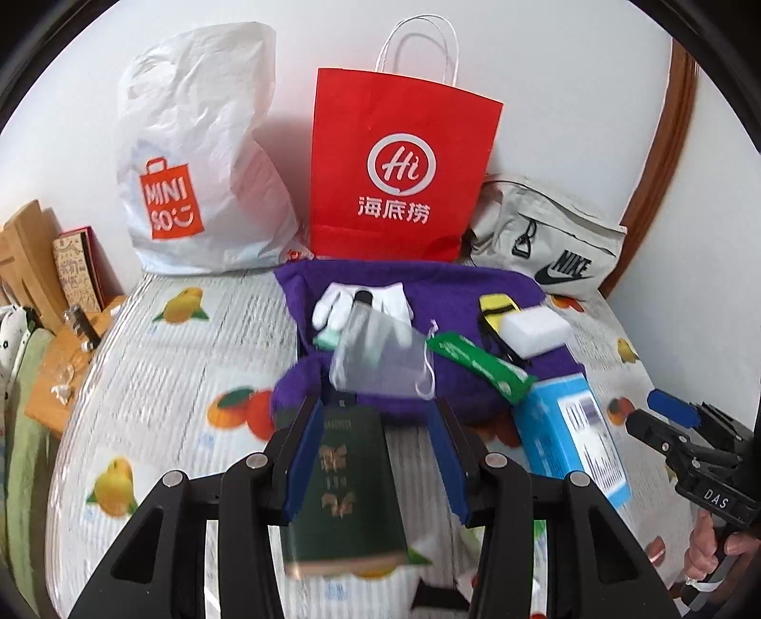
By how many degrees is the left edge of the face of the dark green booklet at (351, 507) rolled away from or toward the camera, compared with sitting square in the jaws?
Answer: 8° toward the camera
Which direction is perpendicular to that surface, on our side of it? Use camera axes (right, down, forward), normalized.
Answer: [0.17, -0.70, -0.69]
